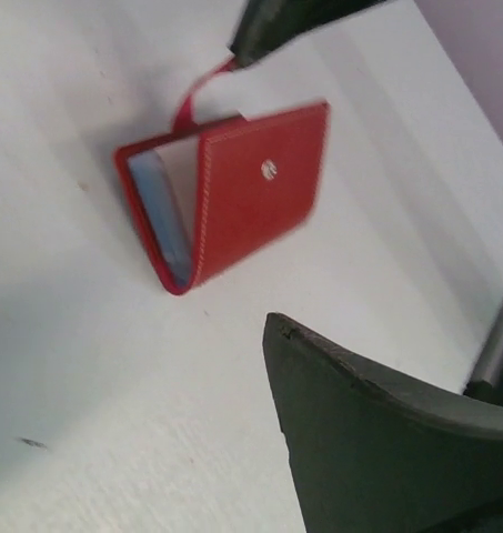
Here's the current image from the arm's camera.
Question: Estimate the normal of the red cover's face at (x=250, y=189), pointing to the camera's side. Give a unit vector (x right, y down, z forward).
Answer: [0.85, 0.29, -0.45]

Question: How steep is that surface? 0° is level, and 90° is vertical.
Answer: 38°

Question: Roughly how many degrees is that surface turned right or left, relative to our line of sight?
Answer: right by 60°

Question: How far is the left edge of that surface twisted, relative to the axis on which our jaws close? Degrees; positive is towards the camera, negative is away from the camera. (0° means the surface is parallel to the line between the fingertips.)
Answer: 45

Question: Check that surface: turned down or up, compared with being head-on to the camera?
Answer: down

